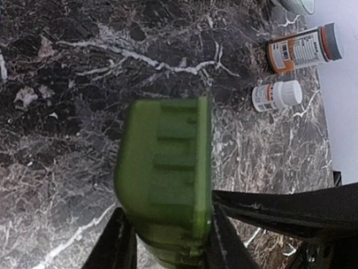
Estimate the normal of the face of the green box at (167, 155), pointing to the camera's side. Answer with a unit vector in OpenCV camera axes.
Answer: [-0.12, -0.50, -0.86]
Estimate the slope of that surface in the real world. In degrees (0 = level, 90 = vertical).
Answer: 59°
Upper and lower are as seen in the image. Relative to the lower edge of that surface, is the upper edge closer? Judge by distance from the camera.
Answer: no
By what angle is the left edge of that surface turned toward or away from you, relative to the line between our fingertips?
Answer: away by 8°
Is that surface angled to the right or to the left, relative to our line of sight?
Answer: left
